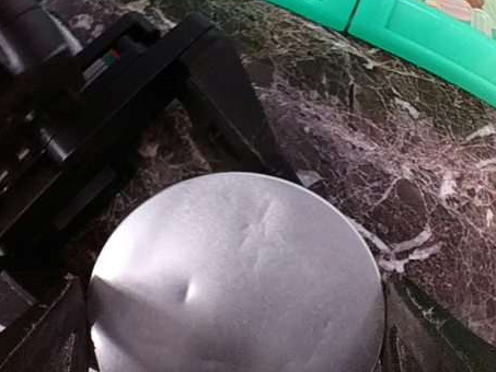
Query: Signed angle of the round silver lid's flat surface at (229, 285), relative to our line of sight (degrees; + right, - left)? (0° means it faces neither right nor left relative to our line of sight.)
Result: -3
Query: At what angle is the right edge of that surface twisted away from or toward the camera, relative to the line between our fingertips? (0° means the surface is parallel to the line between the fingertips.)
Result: 1 degree toward the camera
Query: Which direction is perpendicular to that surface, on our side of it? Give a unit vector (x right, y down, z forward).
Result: x=0.00, y=-0.25, z=-0.97
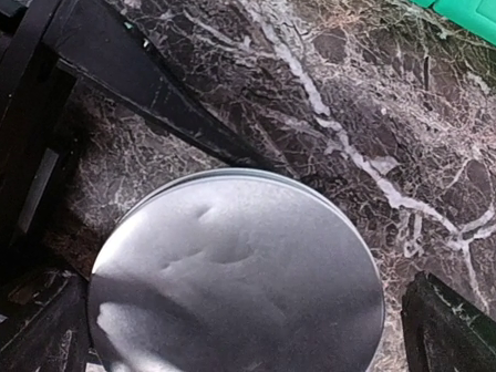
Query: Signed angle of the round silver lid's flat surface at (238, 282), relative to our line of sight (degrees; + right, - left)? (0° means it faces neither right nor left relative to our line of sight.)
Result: -2
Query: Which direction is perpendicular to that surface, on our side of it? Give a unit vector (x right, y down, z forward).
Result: x=-0.02, y=0.04, z=-1.00
